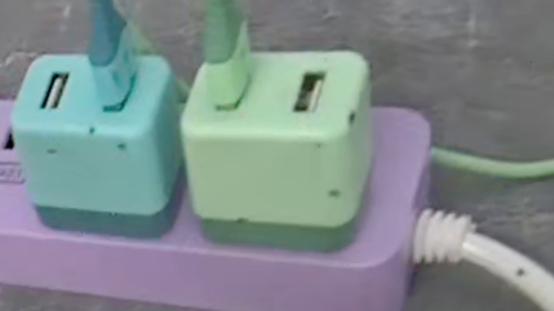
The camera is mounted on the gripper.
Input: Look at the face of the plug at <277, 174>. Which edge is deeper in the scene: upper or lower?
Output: Lower.
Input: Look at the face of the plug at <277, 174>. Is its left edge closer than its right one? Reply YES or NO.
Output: NO
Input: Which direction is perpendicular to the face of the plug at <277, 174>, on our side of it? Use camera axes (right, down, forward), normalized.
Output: (-0.22, 0.73, -0.65)
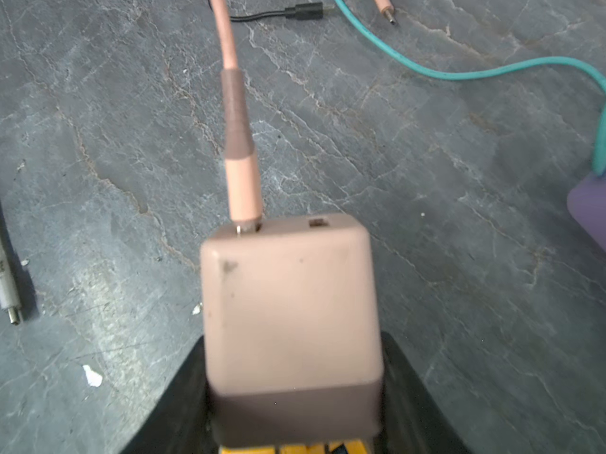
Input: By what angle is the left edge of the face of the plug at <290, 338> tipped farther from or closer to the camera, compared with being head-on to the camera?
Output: 1 deg closer.
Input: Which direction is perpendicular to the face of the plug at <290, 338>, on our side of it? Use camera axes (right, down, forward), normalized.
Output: (0.06, 0.14, -0.99)
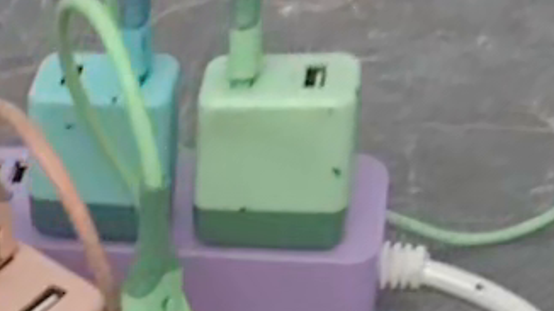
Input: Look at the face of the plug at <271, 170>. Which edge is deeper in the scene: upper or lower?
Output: Lower.
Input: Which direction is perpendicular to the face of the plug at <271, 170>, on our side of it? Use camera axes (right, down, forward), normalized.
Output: (-0.08, 0.51, -0.86)
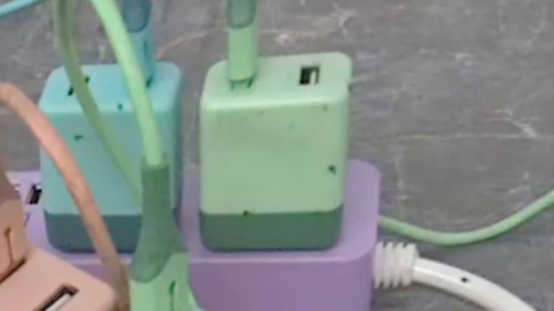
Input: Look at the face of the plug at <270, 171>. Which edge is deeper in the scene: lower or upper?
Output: Lower.
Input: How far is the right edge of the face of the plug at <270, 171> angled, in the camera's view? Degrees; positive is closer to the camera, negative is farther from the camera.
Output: 4
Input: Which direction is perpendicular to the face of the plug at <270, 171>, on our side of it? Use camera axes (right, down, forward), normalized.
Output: (-0.05, 0.46, -0.88)
